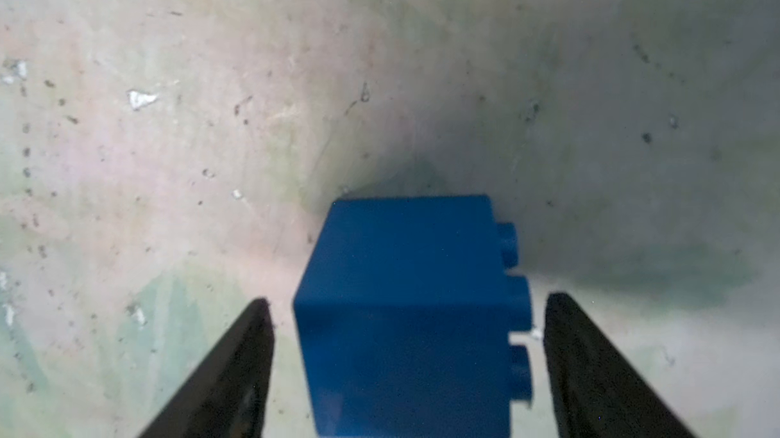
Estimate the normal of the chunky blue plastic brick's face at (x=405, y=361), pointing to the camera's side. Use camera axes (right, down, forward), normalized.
[-0.12, 0.49, -0.87]
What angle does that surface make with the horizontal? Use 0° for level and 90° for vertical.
6 degrees
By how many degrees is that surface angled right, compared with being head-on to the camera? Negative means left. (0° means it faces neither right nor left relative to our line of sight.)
-7
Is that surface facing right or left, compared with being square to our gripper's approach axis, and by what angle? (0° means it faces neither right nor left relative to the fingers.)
6 degrees left
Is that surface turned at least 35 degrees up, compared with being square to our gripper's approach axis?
Nope
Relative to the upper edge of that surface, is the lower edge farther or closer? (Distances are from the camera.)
Farther
